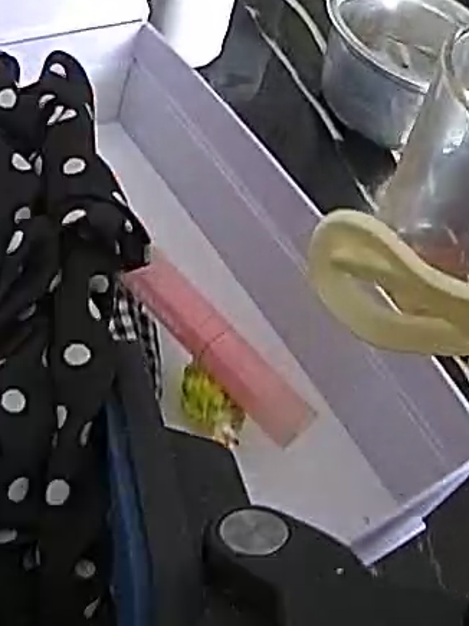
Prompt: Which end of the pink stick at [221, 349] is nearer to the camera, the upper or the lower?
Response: lower

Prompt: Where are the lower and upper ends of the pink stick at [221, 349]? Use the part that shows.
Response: [301, 433] and [140, 265]

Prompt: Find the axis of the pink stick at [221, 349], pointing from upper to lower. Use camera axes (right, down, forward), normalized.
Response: (0.68, 0.70, -0.21)

